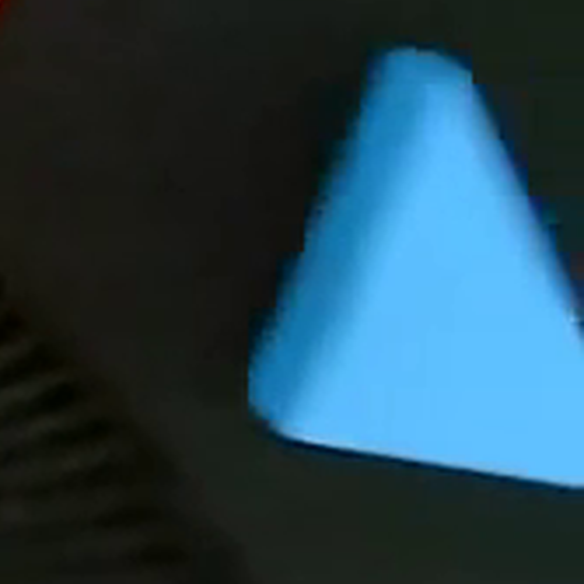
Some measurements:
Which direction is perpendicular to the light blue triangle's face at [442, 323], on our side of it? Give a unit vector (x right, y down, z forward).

[0.42, 0.46, -0.79]

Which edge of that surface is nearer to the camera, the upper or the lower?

Upper

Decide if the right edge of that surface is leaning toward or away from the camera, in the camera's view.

Away

